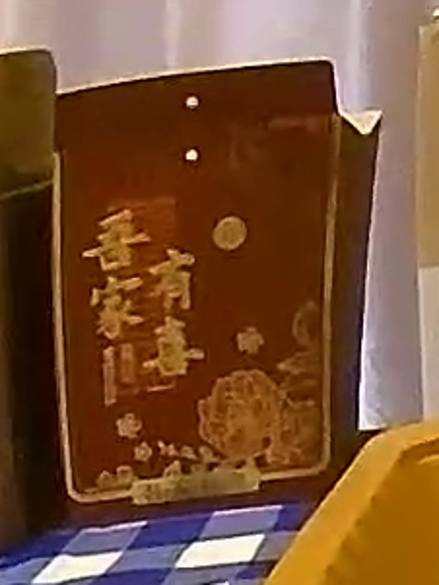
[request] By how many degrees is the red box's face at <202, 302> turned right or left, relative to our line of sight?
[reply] 14 deg left
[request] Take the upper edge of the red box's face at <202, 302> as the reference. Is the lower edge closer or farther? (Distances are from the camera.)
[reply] farther
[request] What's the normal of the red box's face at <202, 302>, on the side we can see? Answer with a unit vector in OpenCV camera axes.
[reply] [-0.23, 0.14, -0.96]
